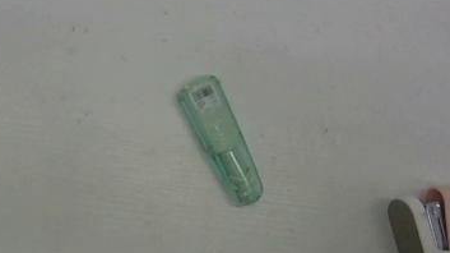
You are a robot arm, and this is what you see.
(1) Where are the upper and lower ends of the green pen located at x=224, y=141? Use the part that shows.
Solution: x=194, y=79 and x=253, y=203
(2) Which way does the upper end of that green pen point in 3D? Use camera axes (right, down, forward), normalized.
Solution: (-0.44, -0.90, 0.01)
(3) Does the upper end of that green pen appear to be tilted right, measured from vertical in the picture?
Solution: no
